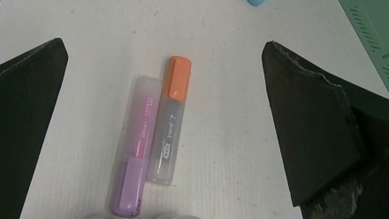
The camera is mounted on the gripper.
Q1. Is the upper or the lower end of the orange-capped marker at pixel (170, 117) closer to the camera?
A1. The lower end.

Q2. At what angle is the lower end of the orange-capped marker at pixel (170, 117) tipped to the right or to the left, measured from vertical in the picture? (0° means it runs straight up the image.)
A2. 11 degrees to the left.

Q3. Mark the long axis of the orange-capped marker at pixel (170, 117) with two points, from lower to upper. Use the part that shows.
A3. (158, 184) and (182, 56)

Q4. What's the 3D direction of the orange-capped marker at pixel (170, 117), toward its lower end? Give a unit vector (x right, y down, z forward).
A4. x=-0.16, y=0.97, z=-0.19

